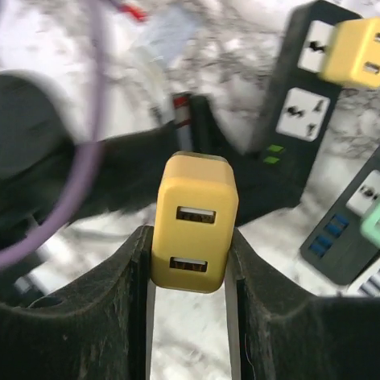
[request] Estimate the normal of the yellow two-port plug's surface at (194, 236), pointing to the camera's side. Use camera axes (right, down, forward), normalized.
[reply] (-0.09, 0.34, -0.93)
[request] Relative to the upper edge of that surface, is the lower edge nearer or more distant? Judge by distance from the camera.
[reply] More distant
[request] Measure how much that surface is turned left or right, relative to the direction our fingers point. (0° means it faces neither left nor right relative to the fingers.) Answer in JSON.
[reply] {"direction": "left", "degrees": 3}
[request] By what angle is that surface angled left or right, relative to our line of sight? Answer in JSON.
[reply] {"direction": "left", "degrees": 5}
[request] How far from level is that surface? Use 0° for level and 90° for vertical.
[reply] 27 deg
